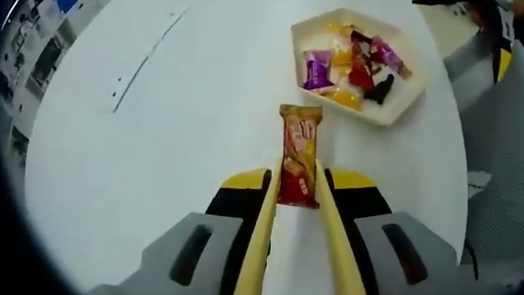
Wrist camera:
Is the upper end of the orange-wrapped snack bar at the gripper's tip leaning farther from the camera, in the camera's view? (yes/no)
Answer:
yes
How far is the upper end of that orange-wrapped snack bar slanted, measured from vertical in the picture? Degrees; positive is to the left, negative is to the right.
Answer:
-2
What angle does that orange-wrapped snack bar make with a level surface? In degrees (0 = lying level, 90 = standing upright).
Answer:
5°
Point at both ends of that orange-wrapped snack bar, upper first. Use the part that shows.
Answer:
[300, 105] and [297, 207]
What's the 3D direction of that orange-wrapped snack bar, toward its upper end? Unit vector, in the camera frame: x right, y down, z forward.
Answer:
[0.12, -0.93, 0.36]
